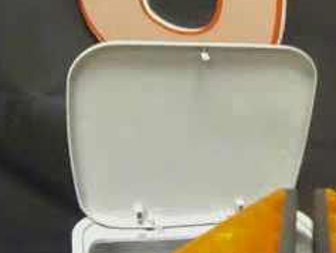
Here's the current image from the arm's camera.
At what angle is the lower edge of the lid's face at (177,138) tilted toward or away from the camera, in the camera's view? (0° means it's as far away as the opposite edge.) 31 degrees away from the camera.
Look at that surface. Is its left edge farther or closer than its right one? Closer.
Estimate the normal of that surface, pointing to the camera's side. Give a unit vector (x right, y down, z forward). (0.21, 0.48, -0.85)
